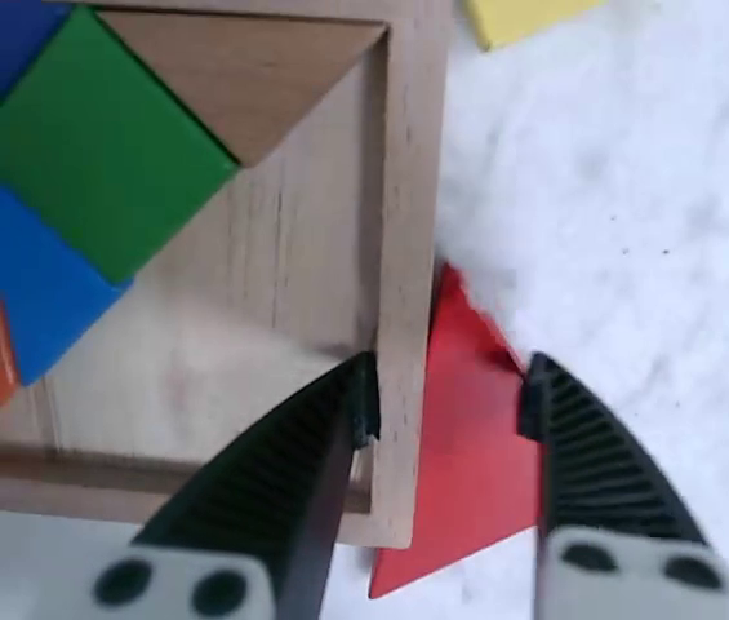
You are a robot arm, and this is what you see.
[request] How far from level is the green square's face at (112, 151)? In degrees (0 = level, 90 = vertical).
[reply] 0°
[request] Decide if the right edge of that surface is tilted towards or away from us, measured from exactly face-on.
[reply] towards
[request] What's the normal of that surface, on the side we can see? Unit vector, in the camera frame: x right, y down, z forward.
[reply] x=-0.12, y=0.33, z=-0.94
